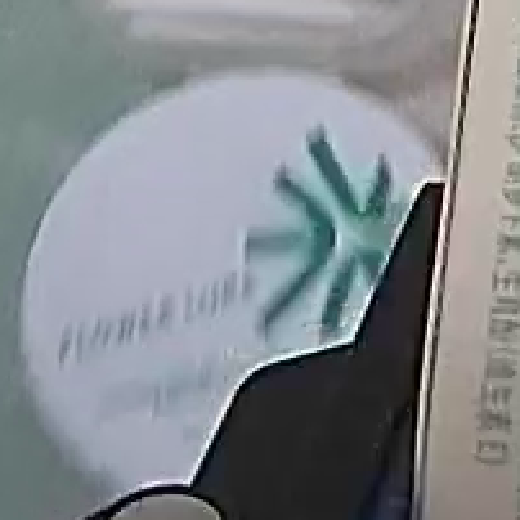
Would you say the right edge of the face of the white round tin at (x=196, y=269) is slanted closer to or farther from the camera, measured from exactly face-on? closer
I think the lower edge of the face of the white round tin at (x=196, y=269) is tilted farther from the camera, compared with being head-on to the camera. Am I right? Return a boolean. false
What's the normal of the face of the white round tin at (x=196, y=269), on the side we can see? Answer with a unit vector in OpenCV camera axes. (-0.35, -0.36, -0.87)
